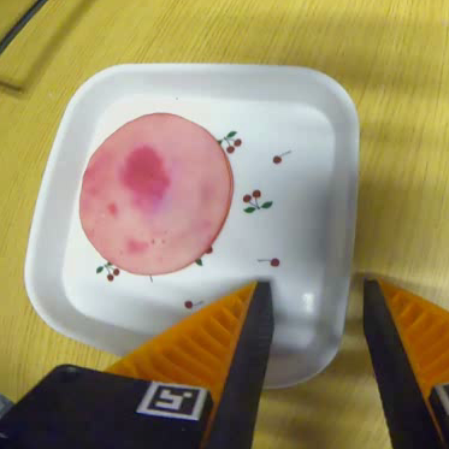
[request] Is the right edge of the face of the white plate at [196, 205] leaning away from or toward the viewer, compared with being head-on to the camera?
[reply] toward the viewer
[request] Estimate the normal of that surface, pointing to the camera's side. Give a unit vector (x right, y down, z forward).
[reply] x=-0.29, y=-0.09, z=-0.95
